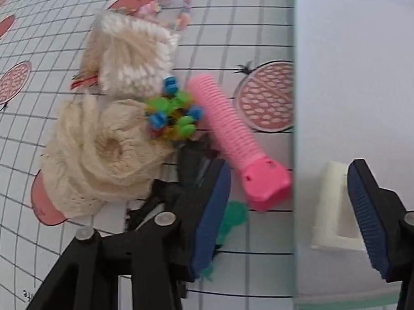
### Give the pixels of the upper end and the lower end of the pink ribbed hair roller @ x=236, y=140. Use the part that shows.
x=196, y=74 and x=279, y=203

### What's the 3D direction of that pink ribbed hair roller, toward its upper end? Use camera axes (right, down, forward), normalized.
[-0.43, -0.78, 0.46]

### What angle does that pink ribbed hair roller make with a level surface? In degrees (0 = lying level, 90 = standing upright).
2 degrees

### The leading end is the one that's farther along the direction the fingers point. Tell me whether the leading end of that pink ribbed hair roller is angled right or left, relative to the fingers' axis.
left

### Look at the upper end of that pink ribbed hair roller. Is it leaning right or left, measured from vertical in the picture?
left

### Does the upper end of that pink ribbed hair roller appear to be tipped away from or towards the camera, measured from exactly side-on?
away

